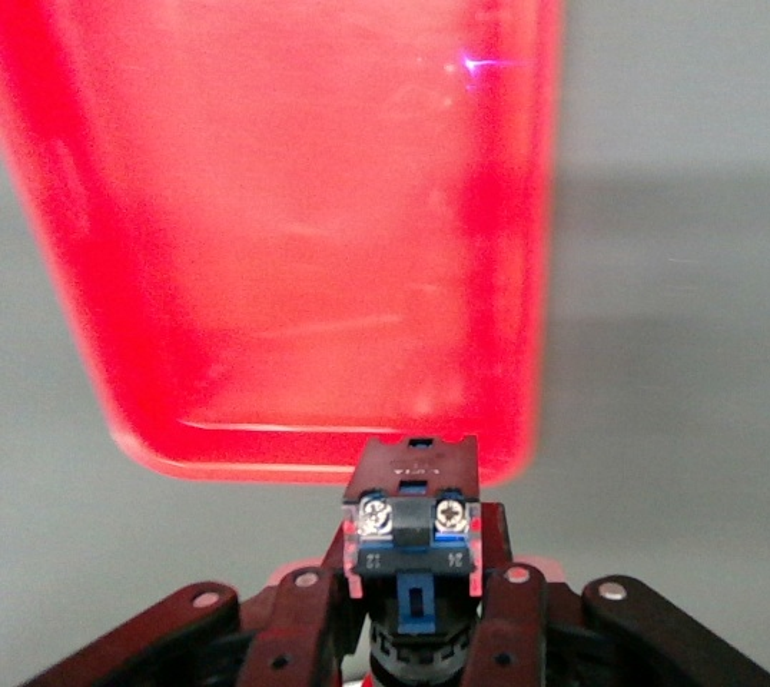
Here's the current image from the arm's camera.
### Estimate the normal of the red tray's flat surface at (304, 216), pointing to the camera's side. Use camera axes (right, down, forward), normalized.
[-0.17, 0.46, -0.87]

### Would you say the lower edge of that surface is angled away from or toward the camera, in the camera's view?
away

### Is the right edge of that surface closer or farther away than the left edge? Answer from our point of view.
closer

